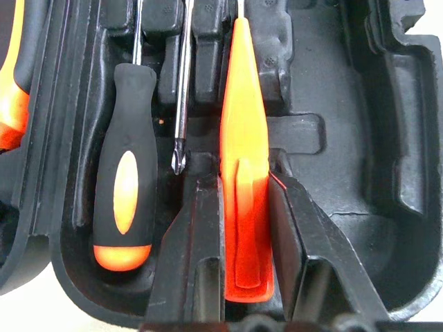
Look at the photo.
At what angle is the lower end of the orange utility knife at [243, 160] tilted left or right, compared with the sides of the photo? 1° right.
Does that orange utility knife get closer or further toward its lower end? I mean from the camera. Closer.
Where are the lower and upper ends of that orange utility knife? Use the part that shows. [247, 301] and [240, 16]
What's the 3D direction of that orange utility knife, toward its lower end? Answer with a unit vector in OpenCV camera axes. x=0.01, y=0.98, z=-0.21
